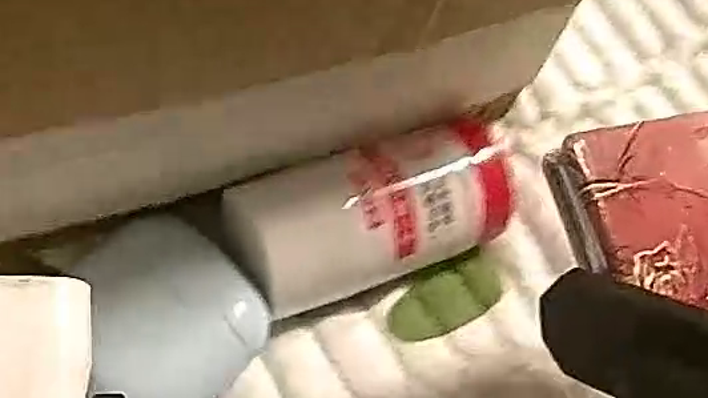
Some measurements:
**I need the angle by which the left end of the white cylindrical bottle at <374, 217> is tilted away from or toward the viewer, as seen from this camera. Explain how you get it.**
Ends: left <238, 269>; right <507, 163>
Axis, right to left (right, down, forward): x=-0.86, y=0.32, z=-0.39
Result: toward the viewer by 25°

